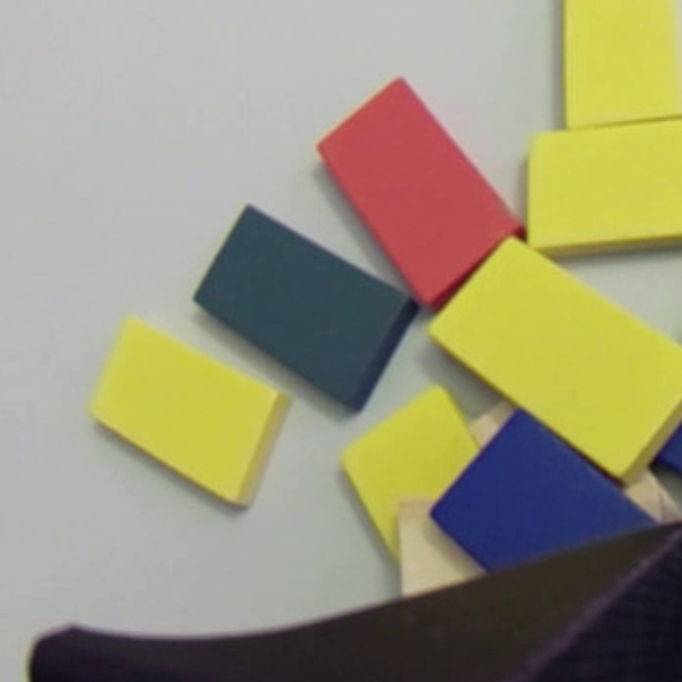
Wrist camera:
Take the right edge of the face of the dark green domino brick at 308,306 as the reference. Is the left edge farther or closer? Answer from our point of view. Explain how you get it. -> Normal (right, down, forward): [-0.45, -0.25, -0.86]
Result: Farther.
